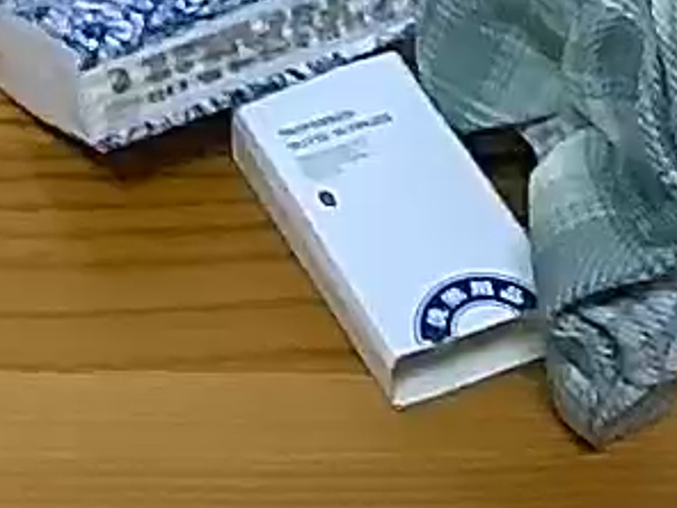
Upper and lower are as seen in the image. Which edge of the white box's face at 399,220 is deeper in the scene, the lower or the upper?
upper
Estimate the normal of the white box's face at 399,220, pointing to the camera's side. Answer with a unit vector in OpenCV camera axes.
x=0.03, y=-0.63, z=-0.78
